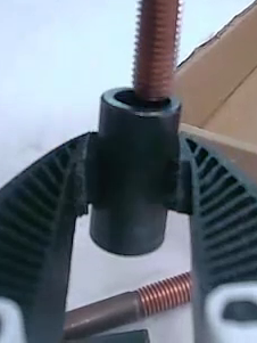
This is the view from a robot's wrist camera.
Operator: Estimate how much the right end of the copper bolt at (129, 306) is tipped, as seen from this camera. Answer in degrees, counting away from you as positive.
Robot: 7
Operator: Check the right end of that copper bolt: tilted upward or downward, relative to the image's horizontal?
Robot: Up
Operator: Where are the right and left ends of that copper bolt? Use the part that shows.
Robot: (193, 286) and (62, 327)
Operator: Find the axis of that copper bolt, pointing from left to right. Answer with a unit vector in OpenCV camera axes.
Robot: (0.96, -0.22, 0.18)
